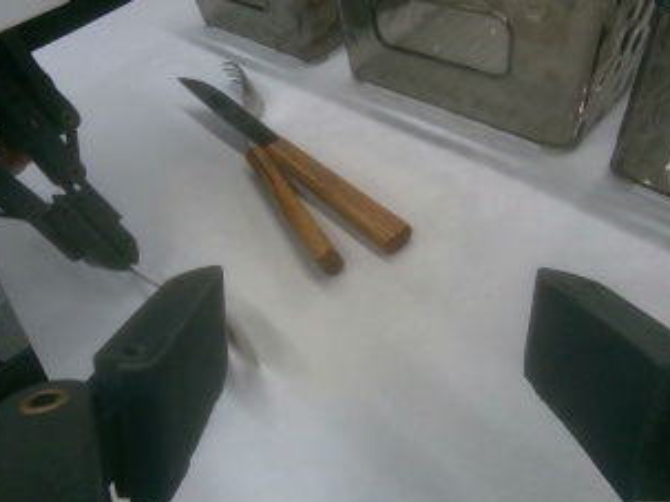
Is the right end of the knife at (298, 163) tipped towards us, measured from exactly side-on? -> Yep
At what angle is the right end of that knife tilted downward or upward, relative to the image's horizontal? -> Downward by 37°
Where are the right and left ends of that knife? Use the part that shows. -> (404, 244) and (182, 74)
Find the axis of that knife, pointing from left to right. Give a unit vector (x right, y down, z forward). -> x=0.62, y=0.54, z=-0.57
